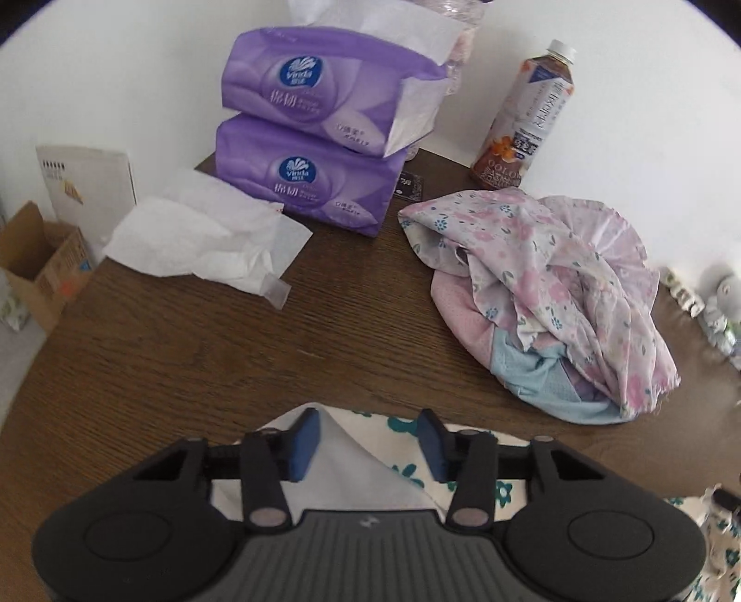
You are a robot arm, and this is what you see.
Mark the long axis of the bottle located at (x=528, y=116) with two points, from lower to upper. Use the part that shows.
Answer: (x=487, y=189) and (x=567, y=45)
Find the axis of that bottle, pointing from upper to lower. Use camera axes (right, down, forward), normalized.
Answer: x=-0.27, y=0.63, z=0.73
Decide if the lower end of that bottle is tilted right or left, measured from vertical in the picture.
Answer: left
